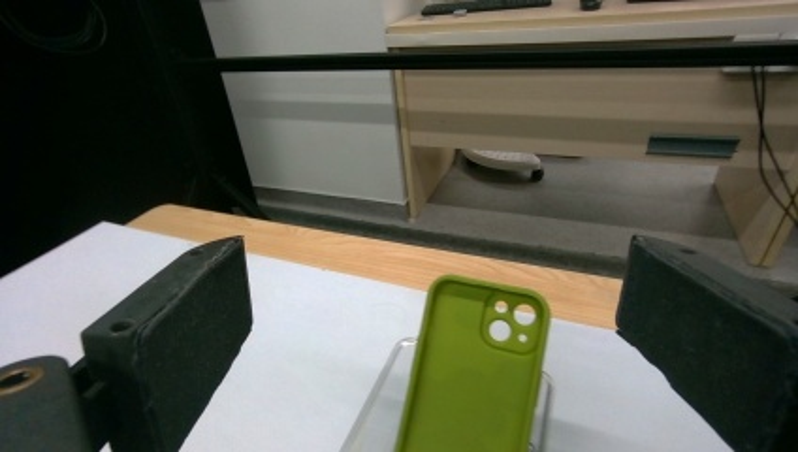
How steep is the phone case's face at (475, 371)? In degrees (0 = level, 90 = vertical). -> 44°
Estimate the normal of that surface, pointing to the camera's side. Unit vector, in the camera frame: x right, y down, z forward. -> (-0.30, -0.24, -0.92)
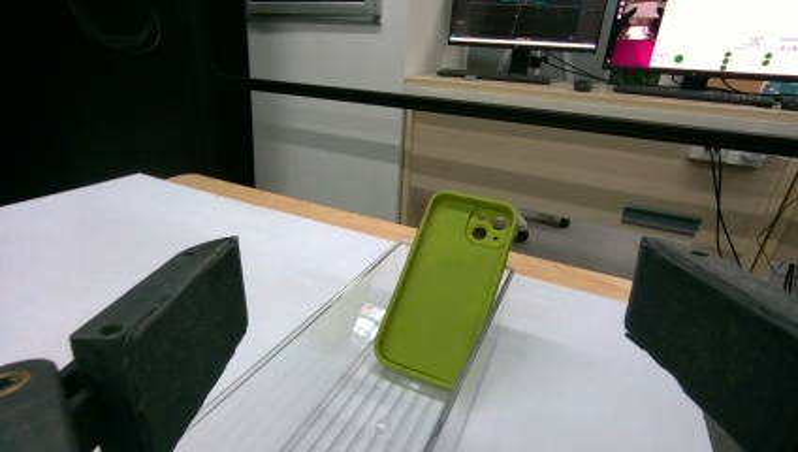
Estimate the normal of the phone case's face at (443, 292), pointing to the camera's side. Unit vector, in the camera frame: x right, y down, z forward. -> (-0.22, -0.43, -0.88)
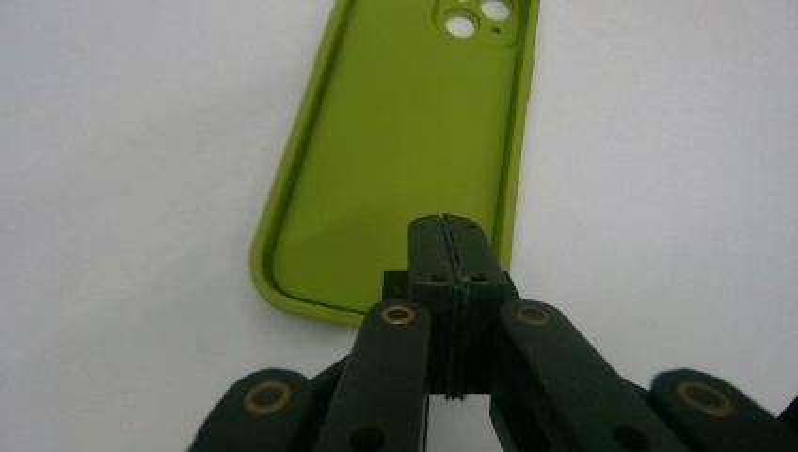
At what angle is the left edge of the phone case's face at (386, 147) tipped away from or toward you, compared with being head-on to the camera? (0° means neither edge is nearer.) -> toward by 3°
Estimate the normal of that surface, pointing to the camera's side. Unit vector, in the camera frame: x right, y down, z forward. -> (0.07, -0.32, -0.95)
